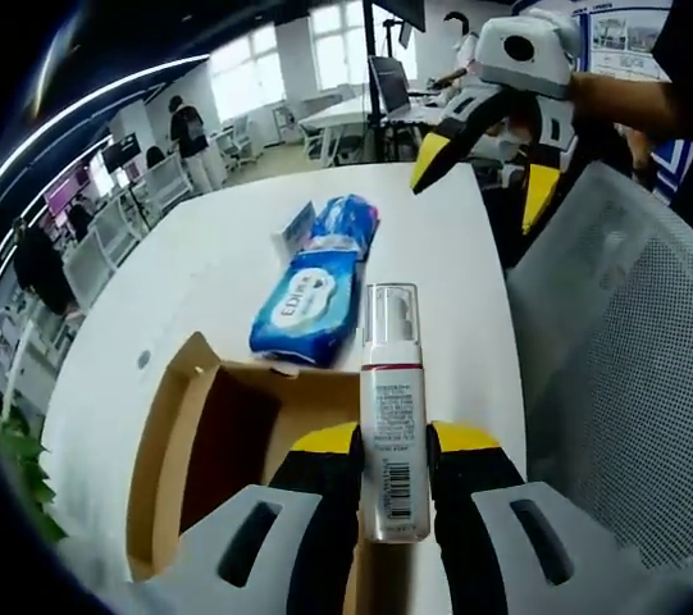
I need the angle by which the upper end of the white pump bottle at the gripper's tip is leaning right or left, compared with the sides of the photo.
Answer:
1° left
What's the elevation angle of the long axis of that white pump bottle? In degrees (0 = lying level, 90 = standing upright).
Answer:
15°
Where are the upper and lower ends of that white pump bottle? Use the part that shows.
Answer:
(x=392, y=283) and (x=397, y=544)
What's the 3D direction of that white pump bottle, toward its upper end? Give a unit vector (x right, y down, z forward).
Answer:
x=0.06, y=-0.90, z=0.42
